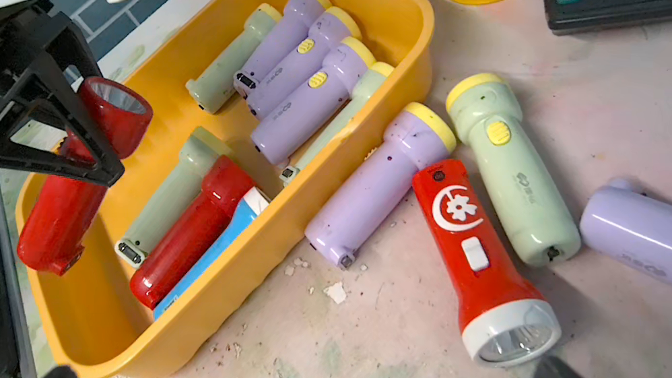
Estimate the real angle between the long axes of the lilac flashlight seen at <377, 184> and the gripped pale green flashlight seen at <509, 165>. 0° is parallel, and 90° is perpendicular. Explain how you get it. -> Ends: upper <433, 112>; lower <321, 255>
Axis, lower to upper (right, down, forward): [0.65, -0.76, 0.06]
Other ends: upper <467, 77>; lower <555, 261>
Other axis, lower to upper: [-0.18, -0.85, 0.50]
Result: 56°.
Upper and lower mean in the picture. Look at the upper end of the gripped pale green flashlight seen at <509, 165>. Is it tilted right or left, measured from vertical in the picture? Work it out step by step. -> Ends: upper <467, 77>; lower <555, 261>
Result: Left.
